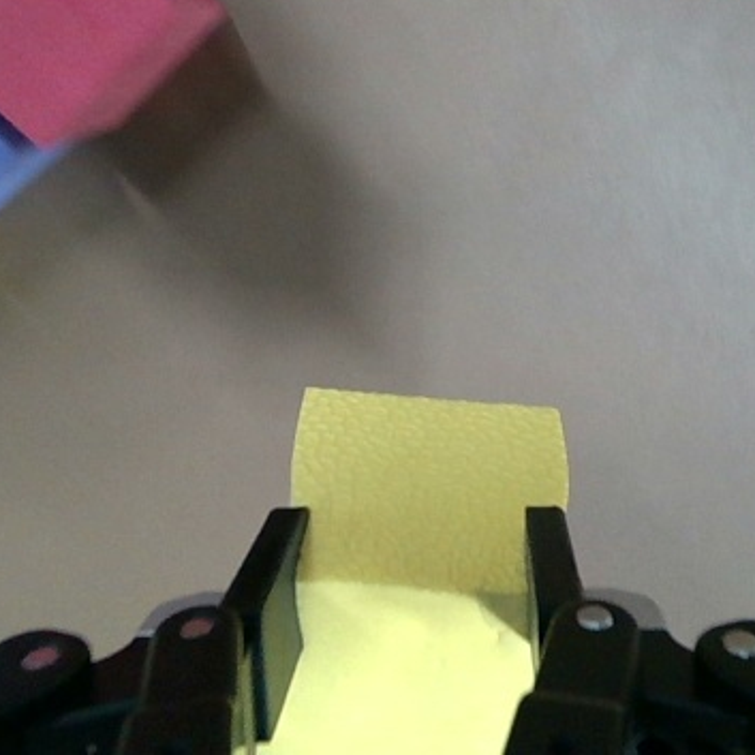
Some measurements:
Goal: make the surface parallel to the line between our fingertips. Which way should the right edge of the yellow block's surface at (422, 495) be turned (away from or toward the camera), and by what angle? Turn it 7° toward the camera.
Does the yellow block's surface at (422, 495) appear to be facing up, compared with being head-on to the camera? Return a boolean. True
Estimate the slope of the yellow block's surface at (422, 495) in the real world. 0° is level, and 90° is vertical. 74°.
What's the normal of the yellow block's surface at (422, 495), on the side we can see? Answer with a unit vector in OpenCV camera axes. x=0.04, y=-0.75, z=-0.66
